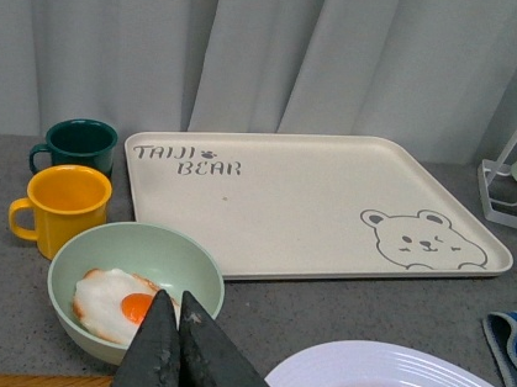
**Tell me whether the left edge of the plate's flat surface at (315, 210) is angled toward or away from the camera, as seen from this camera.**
Toward.

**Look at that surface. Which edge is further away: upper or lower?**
Upper.

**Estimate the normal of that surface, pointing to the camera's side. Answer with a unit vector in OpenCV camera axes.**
x=0.21, y=-0.82, z=-0.54

